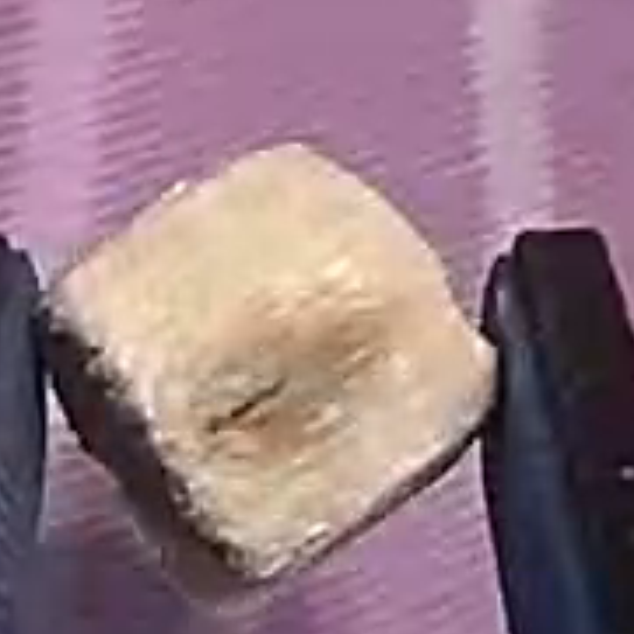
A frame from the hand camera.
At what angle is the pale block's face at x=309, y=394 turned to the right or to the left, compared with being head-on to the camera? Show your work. Normal (right, down, forward): (0.23, 0.02, -0.97)
Result: Right by 13°
